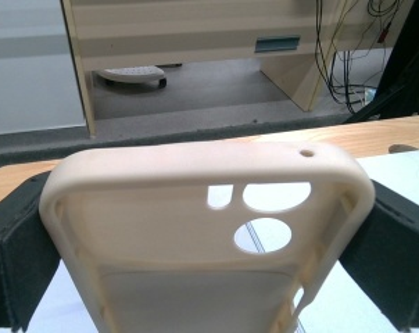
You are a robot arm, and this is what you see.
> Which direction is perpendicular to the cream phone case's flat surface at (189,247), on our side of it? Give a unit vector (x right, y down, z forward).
[0.13, 0.58, -0.81]
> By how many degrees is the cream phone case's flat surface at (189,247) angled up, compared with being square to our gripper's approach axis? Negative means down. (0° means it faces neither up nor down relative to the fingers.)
-17
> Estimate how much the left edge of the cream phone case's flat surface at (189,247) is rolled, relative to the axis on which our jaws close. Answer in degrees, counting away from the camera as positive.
-1
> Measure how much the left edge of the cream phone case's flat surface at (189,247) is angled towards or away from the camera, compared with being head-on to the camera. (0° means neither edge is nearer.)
Towards the camera by 6 deg.
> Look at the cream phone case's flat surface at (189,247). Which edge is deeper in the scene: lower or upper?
The lower edge.
